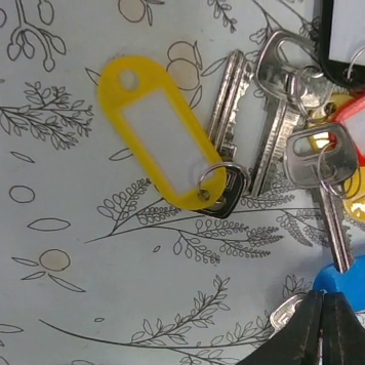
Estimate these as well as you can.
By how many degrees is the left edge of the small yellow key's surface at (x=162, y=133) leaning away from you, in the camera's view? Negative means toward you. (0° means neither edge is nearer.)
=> 8
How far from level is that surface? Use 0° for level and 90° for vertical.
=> 2°.
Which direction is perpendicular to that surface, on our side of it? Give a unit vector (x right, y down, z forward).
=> [-0.09, 0.21, -0.97]
